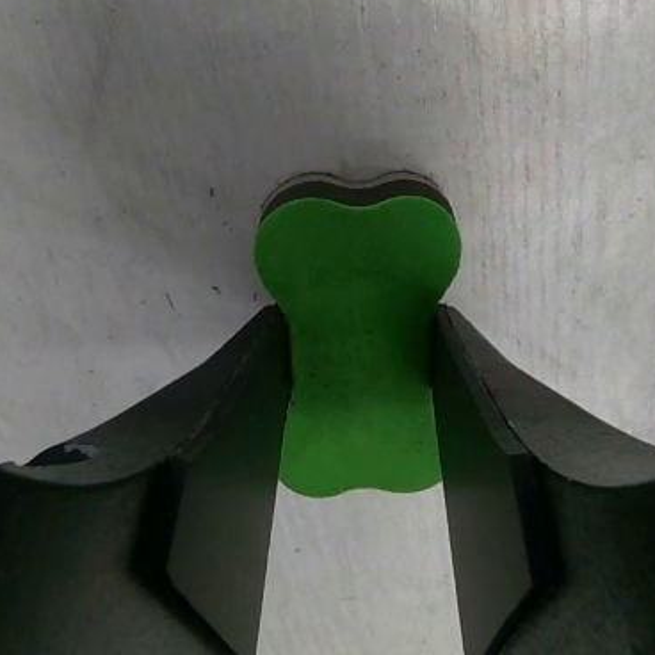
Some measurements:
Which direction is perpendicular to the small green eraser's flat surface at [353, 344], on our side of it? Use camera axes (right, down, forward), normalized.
x=-0.03, y=0.52, z=-0.85

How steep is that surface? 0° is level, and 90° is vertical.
2 degrees

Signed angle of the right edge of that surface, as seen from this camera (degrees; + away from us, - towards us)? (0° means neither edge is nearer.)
0

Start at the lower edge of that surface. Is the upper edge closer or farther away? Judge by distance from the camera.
Closer

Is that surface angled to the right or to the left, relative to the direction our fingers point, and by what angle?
1 degree to the right

